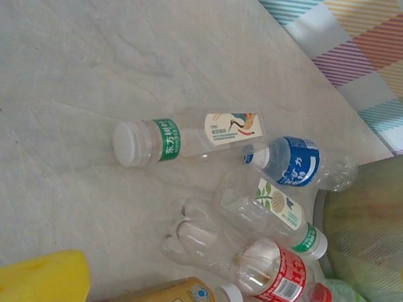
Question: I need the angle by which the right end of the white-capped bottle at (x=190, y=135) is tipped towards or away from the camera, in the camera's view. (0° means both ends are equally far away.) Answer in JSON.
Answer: {"direction": "away", "degrees": 28}

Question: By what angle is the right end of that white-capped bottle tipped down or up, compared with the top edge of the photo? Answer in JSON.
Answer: {"direction": "up", "degrees": 9}

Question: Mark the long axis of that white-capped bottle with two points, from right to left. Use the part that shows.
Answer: (x=262, y=124) and (x=113, y=147)

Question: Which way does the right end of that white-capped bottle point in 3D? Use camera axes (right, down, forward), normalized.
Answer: [0.86, -0.16, 0.47]

